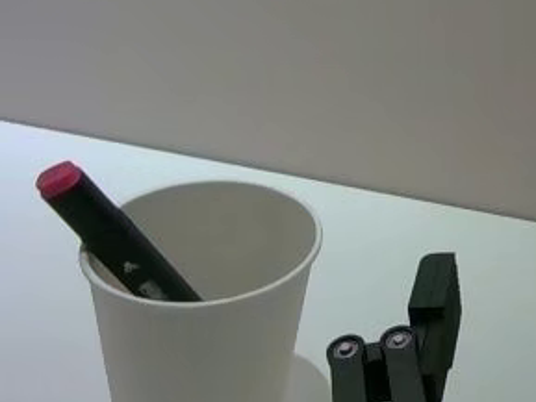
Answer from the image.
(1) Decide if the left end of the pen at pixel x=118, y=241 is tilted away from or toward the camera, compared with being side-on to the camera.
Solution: toward the camera
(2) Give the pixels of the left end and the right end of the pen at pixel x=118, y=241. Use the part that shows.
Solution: x=45, y=170 and x=188, y=309
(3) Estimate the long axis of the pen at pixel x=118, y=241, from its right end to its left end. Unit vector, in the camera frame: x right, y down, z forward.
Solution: x=-0.53, y=-0.68, z=-0.50
